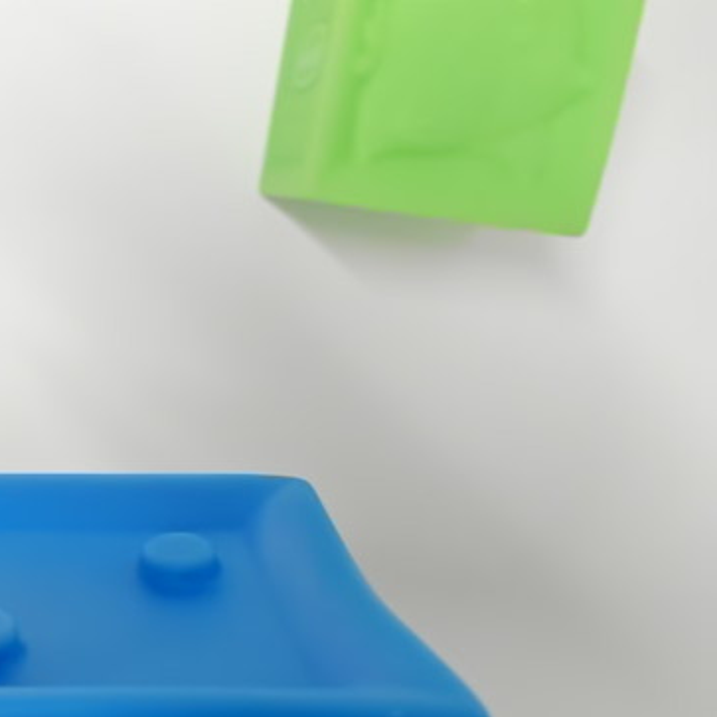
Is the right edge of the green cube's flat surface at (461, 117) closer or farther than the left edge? Farther
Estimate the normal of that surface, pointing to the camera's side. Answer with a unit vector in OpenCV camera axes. (0.25, 0.19, -0.95)
